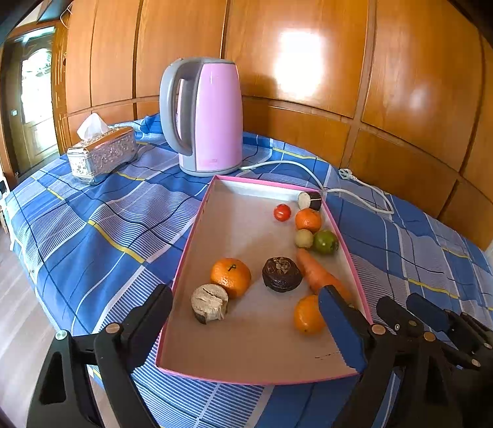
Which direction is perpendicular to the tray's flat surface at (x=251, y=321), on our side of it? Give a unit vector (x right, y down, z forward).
(0.13, -0.80, -0.59)

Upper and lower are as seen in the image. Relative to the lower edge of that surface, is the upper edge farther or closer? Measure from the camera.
Farther.

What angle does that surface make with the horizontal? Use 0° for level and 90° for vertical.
2 deg.

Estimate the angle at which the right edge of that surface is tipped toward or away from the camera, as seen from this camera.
Away by 10 deg.

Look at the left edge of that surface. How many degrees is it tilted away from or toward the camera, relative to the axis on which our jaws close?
Toward by 6 deg.

